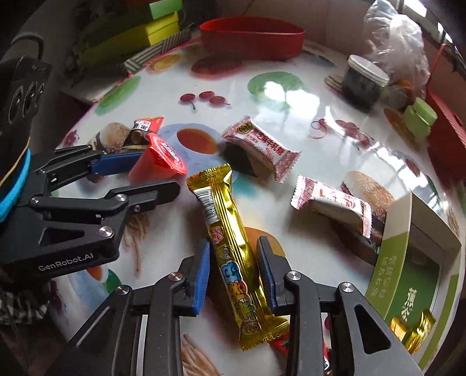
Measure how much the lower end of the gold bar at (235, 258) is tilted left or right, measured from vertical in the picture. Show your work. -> Ends: lower (265, 346); upper (207, 168)
Result: 18 degrees right
